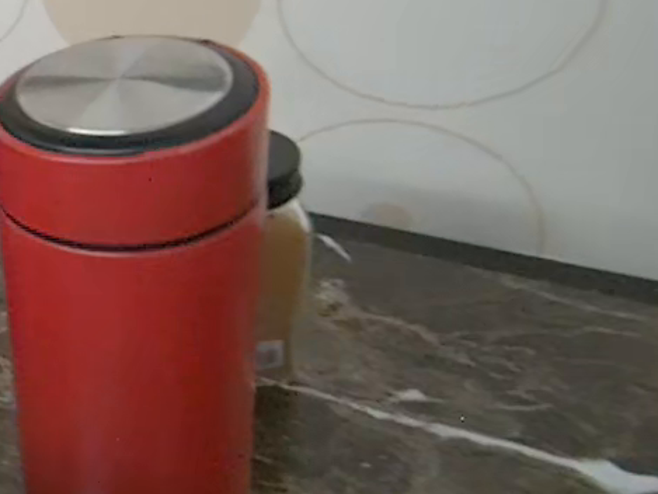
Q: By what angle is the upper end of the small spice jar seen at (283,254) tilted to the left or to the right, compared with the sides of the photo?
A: right by 2°
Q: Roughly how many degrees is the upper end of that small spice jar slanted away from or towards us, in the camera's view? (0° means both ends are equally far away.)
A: towards by 35°
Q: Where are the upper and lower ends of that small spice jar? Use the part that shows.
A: (287,132) and (279,376)
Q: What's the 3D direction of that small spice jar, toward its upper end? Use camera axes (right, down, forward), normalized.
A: [0.04, -0.83, -0.56]
